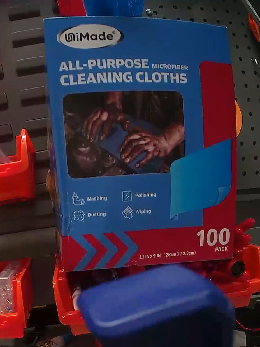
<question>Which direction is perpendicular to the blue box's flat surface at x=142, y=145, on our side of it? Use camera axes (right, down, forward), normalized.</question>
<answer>(0.26, -0.08, -0.96)</answer>
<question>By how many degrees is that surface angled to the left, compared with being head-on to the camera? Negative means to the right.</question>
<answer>-17</answer>
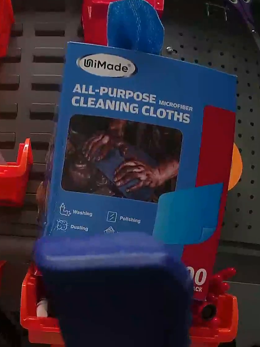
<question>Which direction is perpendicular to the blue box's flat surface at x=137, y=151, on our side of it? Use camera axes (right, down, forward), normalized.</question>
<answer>(0.28, -0.13, -0.95)</answer>
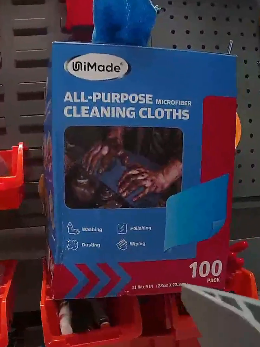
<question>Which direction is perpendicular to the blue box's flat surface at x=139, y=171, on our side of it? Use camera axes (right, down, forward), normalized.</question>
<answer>(0.29, 0.05, -0.96)</answer>
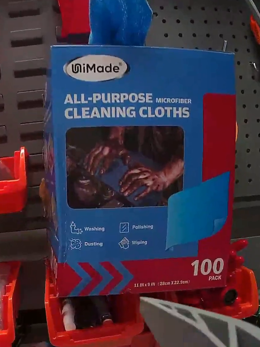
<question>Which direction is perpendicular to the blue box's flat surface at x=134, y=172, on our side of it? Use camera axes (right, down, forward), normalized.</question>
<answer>(0.31, 0.02, -0.95)</answer>
